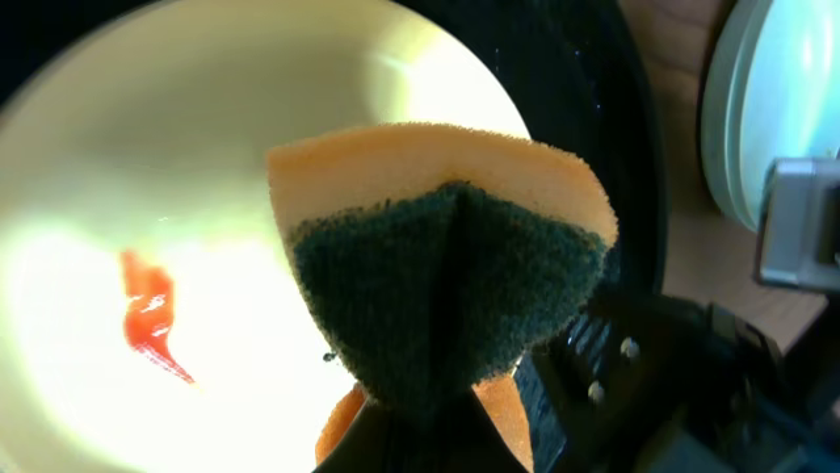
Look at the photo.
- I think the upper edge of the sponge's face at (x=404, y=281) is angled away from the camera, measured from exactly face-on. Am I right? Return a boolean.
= False
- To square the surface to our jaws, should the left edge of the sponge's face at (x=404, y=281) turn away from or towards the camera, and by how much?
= Turn it 6 degrees away from the camera
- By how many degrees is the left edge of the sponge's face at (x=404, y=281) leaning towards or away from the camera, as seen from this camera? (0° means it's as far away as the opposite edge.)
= 4 degrees towards the camera
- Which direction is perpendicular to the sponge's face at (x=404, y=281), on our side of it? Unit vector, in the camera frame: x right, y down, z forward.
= (0.10, 0.31, -0.94)
